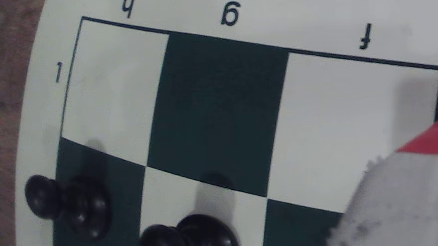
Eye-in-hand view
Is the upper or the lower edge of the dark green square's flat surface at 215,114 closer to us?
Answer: Lower
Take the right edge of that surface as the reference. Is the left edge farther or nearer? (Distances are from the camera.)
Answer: Farther
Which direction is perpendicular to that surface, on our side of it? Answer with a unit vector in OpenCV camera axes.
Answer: (-0.41, -0.17, -0.90)
